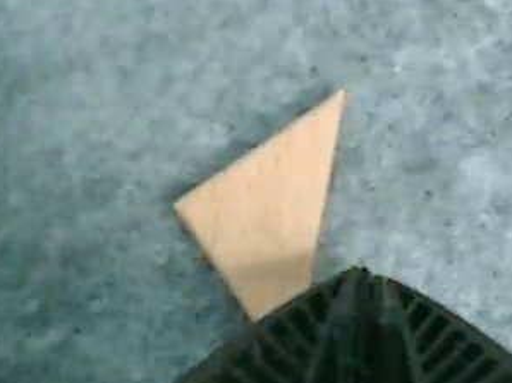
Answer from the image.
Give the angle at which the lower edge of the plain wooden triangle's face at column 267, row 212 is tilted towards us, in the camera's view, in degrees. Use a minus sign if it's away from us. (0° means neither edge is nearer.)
3
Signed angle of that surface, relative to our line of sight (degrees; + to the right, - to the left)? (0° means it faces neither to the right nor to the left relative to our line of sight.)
-7
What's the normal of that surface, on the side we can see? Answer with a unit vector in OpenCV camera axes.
[-0.13, -0.08, -0.99]
